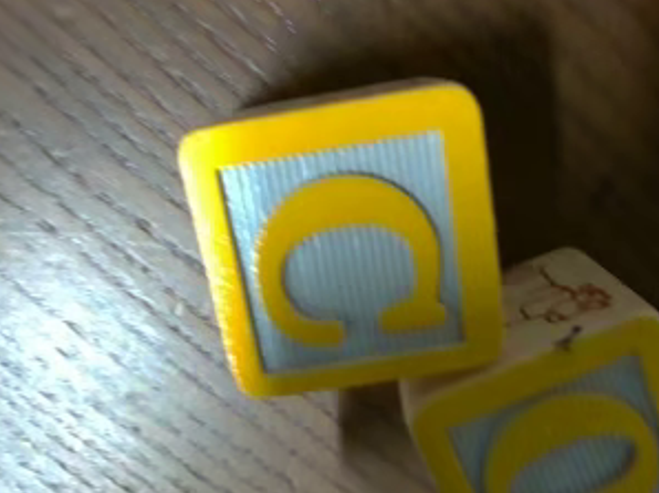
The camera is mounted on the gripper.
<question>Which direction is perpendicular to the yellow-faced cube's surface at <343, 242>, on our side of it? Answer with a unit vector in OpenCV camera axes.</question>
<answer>(-0.01, 0.22, -0.98)</answer>
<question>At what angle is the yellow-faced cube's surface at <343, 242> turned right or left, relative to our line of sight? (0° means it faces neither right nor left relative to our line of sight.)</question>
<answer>0°.</answer>
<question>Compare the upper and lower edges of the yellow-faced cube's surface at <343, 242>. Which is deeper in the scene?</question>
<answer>Lower.</answer>
